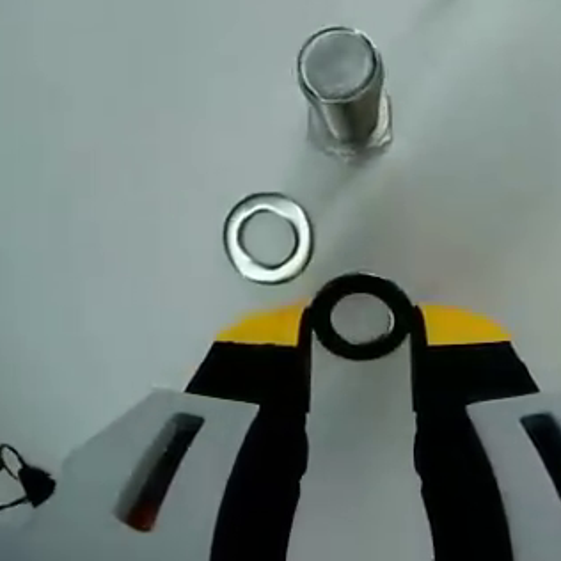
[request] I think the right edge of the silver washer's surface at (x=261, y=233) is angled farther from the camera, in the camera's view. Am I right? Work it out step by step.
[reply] Normal (right, down, forward): x=-0.21, y=0.25, z=-0.95
Result: No
